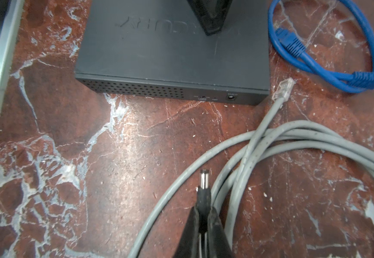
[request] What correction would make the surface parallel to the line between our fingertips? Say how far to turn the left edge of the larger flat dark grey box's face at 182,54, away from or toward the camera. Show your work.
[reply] Normal (right, down, forward): (-0.06, -0.17, -0.98)
Line between the fingertips: (1.00, 0.00, -0.09)
Result: turn it away from the camera by 2 deg
